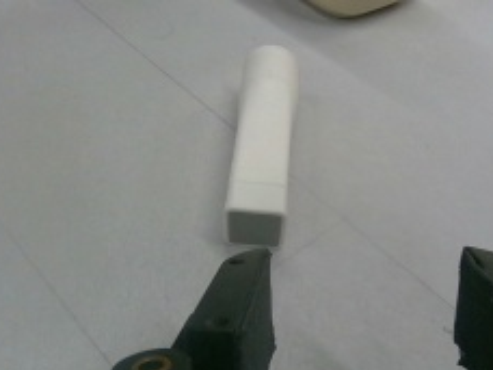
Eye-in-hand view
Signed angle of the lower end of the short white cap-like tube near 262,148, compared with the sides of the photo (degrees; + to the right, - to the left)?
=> -6
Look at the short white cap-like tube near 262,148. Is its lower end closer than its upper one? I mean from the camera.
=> Yes
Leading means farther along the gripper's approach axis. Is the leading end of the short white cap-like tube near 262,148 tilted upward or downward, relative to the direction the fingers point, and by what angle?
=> 38° up
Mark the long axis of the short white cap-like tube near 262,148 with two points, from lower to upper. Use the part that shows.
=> 252,243 and 273,45
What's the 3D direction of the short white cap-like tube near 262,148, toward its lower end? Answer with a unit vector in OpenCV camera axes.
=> (-0.10, 0.73, -0.67)
